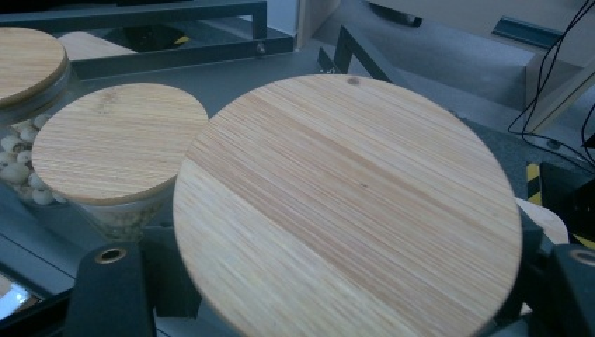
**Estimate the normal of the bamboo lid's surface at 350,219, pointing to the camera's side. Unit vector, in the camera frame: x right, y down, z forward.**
x=0.01, y=-0.56, z=-0.83

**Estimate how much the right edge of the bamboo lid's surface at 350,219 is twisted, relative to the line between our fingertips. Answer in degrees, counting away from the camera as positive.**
0

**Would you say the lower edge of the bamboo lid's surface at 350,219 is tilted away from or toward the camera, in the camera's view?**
Toward.

